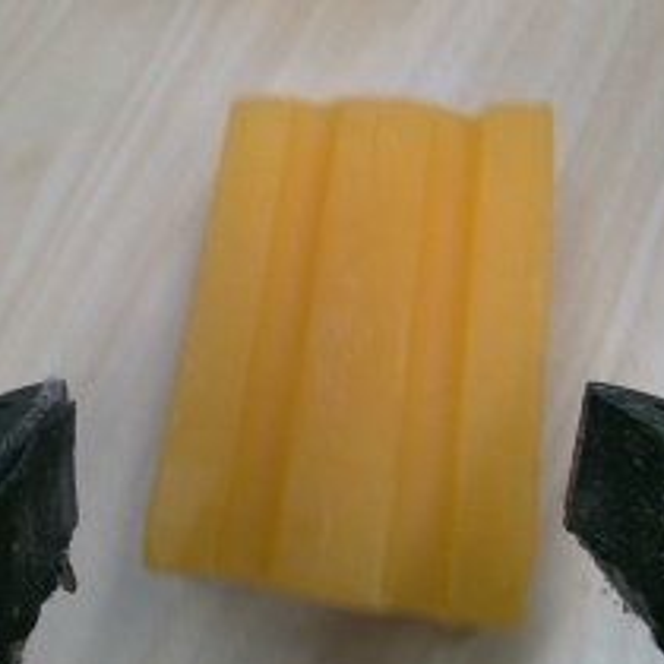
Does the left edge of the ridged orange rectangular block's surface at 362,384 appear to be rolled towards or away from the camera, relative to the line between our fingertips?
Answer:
away
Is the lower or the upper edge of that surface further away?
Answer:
upper
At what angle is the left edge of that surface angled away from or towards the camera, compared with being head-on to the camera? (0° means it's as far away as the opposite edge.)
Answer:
0°
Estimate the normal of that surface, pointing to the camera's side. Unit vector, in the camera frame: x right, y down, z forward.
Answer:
(-0.04, -0.33, -0.94)
